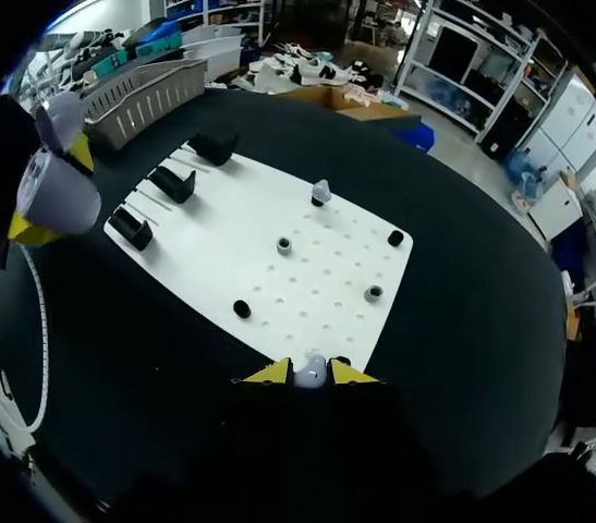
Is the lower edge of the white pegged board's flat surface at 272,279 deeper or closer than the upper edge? closer
